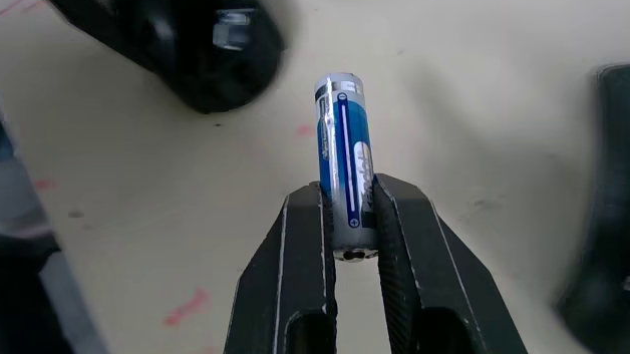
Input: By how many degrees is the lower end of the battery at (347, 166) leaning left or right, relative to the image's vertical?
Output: right by 6°
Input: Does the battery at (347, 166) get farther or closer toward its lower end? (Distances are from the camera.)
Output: closer
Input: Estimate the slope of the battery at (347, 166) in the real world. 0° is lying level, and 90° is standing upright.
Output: 14°
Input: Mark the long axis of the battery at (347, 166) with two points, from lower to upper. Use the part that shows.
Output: (356, 260) and (338, 72)
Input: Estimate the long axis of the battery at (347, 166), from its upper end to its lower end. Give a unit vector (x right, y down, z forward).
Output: [0.05, 0.89, -0.46]
